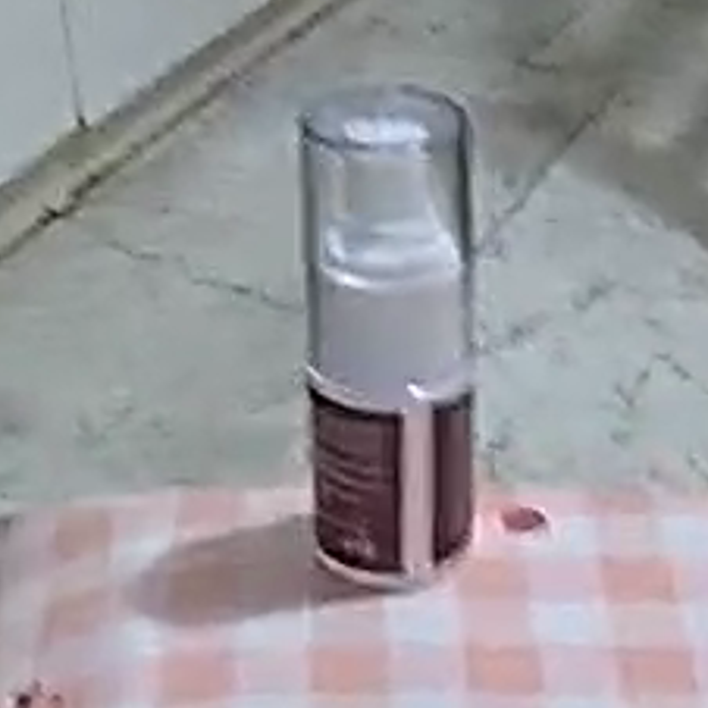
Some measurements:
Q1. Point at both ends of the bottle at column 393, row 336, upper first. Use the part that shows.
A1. column 386, row 89 and column 396, row 584

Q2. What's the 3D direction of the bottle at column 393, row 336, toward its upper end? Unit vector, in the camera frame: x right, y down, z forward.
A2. (-0.02, -0.95, -0.30)

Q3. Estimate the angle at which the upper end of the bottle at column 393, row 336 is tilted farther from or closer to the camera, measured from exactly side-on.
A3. closer by 17 degrees

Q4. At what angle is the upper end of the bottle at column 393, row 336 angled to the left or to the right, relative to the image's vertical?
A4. left by 1 degree

